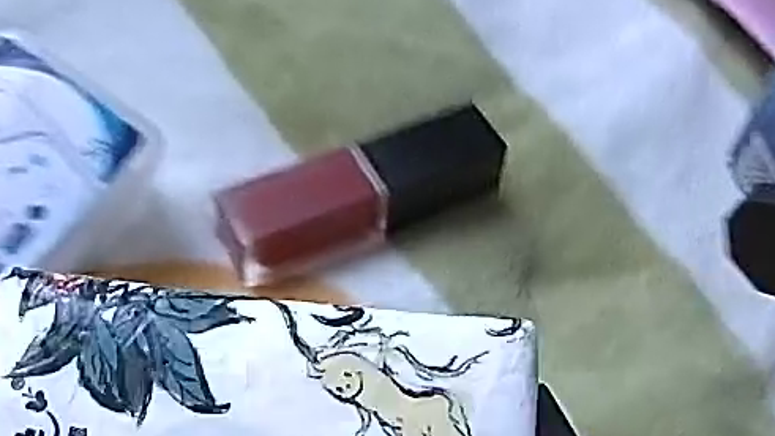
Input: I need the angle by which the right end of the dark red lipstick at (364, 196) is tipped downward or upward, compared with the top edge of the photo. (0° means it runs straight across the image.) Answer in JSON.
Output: {"direction": "up", "degrees": 21}
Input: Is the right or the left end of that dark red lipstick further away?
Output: Right.
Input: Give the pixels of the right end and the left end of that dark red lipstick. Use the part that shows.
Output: (505, 142) and (223, 248)
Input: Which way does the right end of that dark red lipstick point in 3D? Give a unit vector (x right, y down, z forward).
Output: [0.88, -0.34, 0.33]
